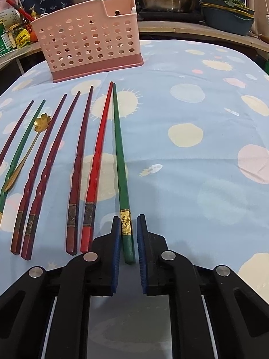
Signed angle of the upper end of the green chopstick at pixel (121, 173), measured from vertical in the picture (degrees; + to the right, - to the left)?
-5
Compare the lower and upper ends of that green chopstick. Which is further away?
upper
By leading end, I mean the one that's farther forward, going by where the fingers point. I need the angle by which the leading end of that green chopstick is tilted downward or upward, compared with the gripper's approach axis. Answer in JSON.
{"direction": "up", "degrees": 41}
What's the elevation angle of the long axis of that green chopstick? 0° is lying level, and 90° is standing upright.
0 degrees
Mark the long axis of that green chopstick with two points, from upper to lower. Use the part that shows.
(114, 83) and (130, 263)
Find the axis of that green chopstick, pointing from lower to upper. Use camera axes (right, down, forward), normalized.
(-0.11, -0.83, 0.55)
